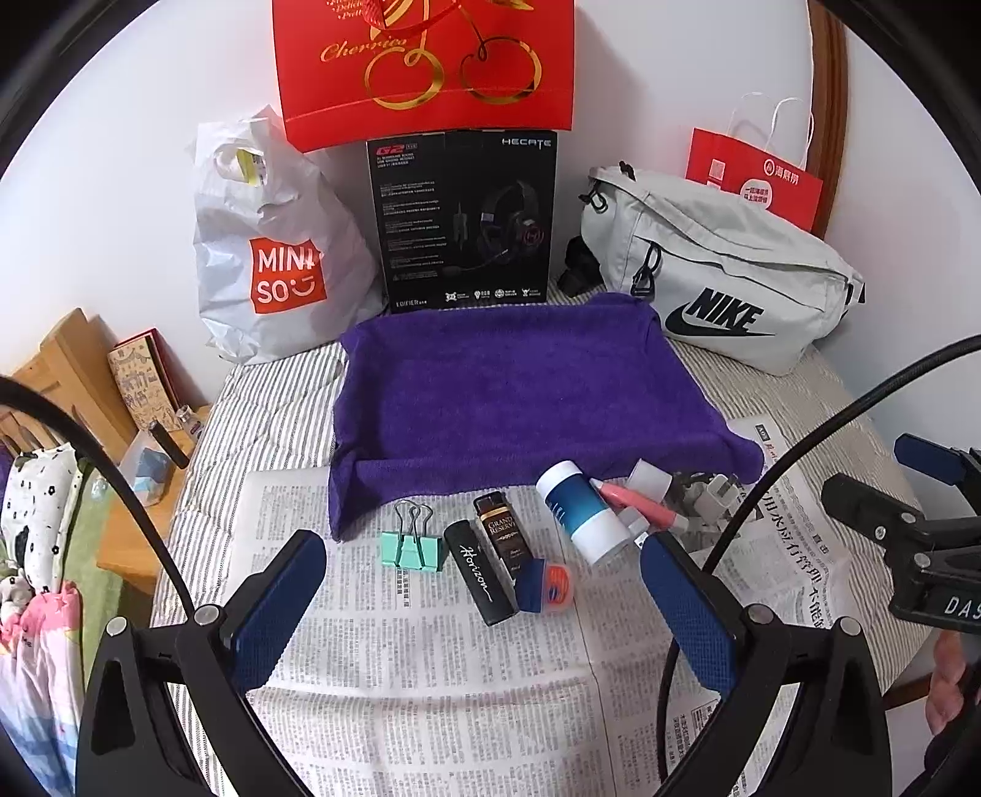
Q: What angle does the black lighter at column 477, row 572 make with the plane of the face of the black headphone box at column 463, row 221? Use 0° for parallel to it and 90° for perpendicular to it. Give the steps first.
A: Ends: upper column 453, row 522; lower column 502, row 621
Axis, lower to upper (right, down, forward): [-0.43, -0.63, 0.65]
Other normal: [0.14, 0.69, -0.71]
Result: 73 degrees
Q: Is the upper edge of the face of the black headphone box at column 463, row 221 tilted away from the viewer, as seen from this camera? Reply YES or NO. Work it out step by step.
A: Normal (right, down, forward): [0.14, 0.69, -0.71]
Result: NO
